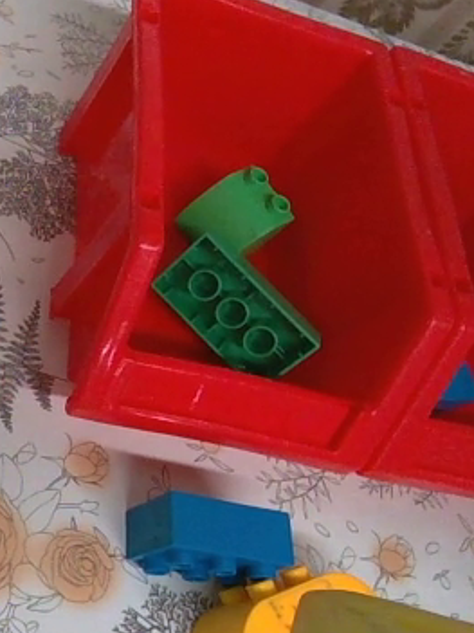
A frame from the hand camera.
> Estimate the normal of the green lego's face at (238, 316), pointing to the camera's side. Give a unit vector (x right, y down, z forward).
x=-0.06, y=0.19, z=-0.98
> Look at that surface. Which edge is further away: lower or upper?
Lower.
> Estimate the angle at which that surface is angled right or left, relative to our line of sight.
3° left.
